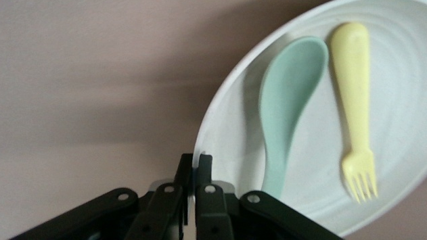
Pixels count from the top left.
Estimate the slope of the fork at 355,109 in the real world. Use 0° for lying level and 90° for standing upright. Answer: 2 degrees.
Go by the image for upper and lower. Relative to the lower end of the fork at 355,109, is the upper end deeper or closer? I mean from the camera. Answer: Closer.
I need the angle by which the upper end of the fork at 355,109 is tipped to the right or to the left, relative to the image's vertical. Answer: 5 degrees left.
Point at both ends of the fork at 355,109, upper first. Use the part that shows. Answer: 347,23 and 363,203
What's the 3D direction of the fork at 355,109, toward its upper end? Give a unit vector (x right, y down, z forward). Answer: x=-0.30, y=-0.78, z=-0.55
